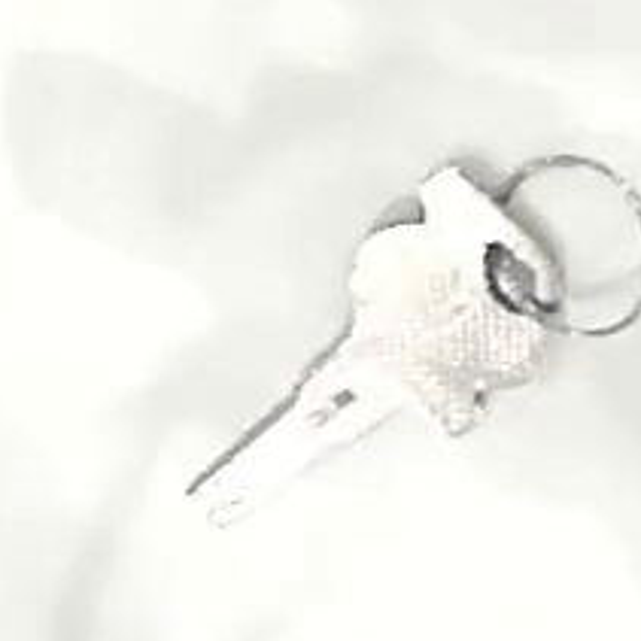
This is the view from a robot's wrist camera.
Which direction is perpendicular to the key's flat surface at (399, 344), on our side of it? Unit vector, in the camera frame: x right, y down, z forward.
x=-0.35, y=0.46, z=-0.82
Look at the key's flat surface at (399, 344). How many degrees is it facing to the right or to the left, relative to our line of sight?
20° to the left
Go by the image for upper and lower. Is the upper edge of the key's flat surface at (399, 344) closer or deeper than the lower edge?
closer
